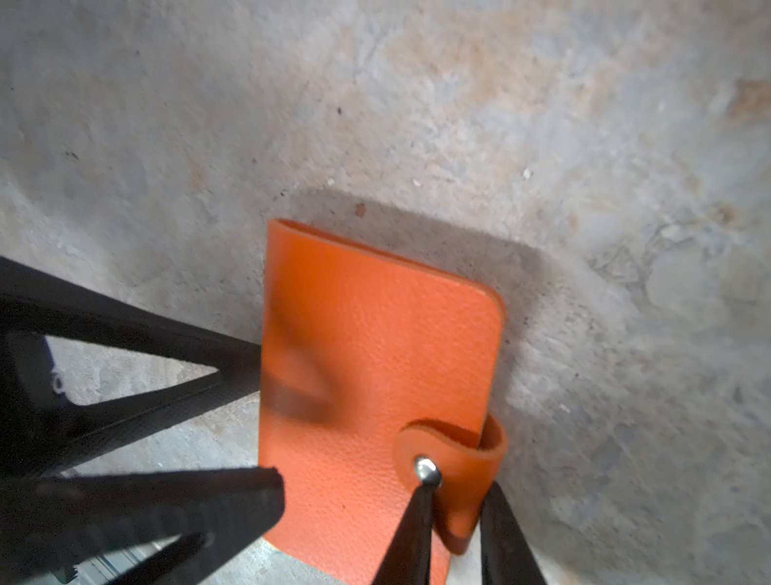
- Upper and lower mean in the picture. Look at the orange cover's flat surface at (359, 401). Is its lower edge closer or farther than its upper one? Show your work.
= Normal (right, down, forward): x=-0.49, y=0.22, z=-0.84
Result: farther
